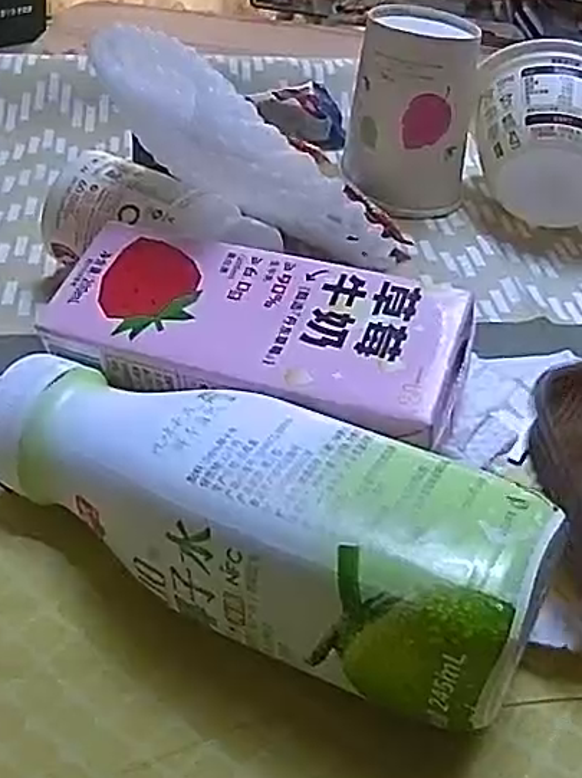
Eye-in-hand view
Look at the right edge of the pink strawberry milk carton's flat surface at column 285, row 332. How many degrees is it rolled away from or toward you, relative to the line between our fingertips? 10° toward
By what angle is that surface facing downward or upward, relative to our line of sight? 40° up
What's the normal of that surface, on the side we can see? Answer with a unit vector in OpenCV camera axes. (-0.10, -0.59, -0.80)
